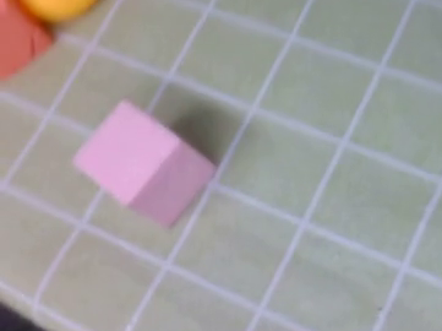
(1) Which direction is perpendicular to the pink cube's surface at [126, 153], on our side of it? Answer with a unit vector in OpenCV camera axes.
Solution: x=-0.34, y=-0.34, z=-0.88
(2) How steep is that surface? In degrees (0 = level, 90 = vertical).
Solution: 2 degrees
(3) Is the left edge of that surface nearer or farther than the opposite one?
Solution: Farther
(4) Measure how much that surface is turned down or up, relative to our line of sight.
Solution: 23 degrees up
